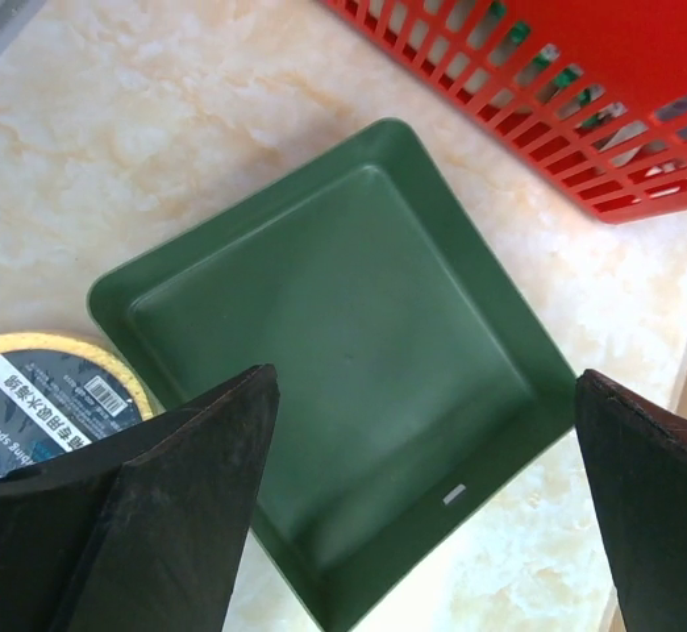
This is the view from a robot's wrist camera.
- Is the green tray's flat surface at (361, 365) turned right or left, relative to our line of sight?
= right
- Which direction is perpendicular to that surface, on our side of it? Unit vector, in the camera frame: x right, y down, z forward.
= (0.15, -0.11, -0.98)
